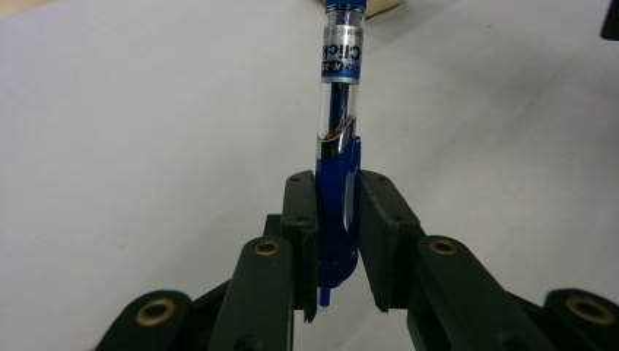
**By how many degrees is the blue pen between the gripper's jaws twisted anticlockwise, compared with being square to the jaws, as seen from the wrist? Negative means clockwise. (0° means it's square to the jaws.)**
0

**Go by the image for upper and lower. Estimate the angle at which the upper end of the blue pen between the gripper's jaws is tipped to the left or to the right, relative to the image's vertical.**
1° right.

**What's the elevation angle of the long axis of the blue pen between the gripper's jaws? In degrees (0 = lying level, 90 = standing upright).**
49°.

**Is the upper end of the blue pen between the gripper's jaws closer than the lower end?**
Yes.

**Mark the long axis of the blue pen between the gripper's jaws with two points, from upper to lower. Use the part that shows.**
(341, 0) and (334, 307)

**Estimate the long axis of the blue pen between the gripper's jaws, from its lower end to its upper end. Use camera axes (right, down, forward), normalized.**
x=0.00, y=-0.96, z=-0.26

